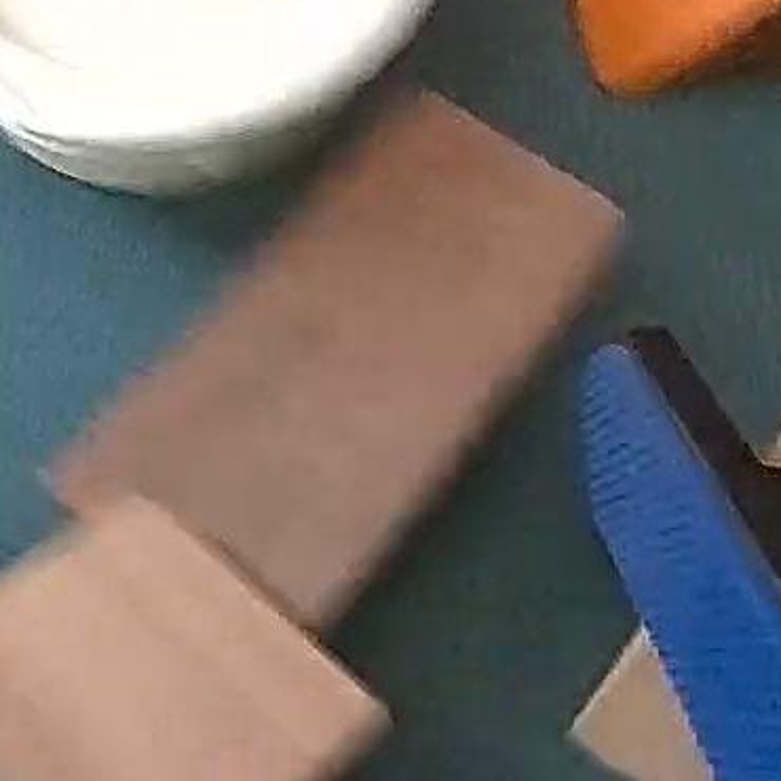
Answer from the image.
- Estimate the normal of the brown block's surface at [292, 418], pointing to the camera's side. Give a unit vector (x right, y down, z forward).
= (-0.08, -0.41, -0.91)
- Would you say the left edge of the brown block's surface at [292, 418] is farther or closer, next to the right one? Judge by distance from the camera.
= farther
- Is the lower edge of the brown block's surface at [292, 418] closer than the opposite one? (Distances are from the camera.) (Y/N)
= Y
